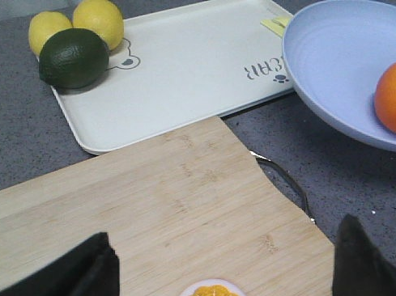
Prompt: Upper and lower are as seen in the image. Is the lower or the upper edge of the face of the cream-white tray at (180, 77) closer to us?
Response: lower

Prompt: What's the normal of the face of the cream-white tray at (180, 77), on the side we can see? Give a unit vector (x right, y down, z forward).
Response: x=-0.06, y=-0.72, z=-0.69

